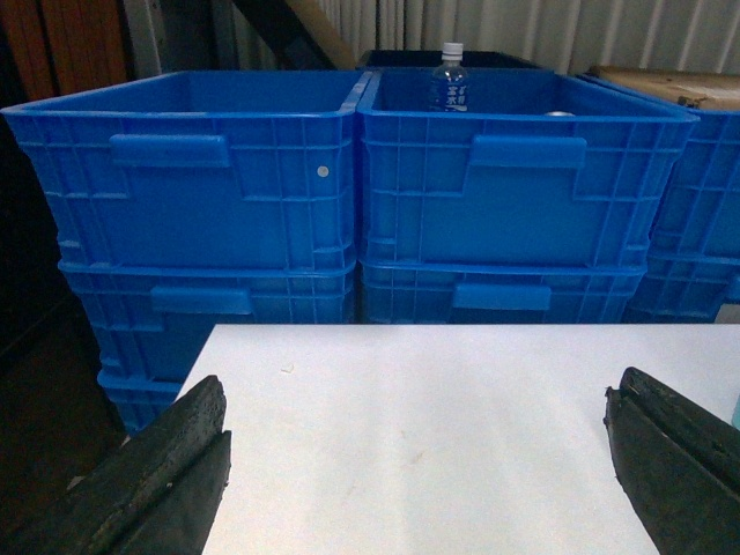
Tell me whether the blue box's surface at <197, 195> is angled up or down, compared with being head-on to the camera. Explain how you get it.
Normal (right, down, forward): [-0.03, 0.51, -0.86]
Result: Down
